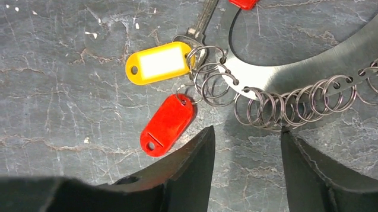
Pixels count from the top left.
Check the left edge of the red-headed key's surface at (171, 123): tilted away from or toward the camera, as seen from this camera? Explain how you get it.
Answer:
Normal (right, down, forward): (-0.37, 0.07, -0.93)
Result: away
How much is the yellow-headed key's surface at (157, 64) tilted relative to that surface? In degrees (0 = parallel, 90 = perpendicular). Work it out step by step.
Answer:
Normal (right, down, forward): (-0.40, 0.09, -0.91)
Other normal: (-0.37, 0.07, -0.93)
Result: 2 deg
